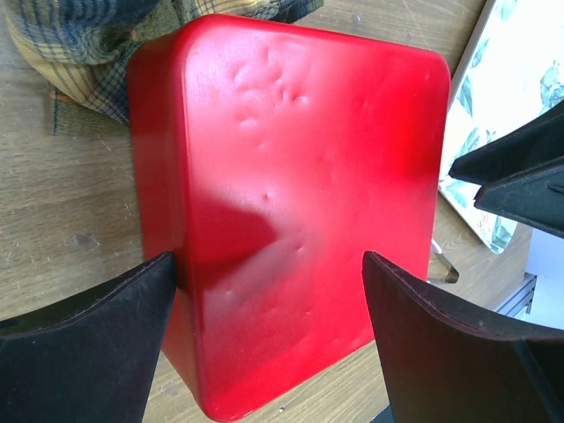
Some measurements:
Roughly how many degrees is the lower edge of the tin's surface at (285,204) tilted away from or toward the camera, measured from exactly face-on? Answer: 13 degrees away
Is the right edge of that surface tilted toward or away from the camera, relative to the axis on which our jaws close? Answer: away
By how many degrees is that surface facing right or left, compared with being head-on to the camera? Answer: 37 degrees right
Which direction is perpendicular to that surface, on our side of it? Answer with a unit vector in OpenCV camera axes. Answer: [0.59, 0.20, -0.78]
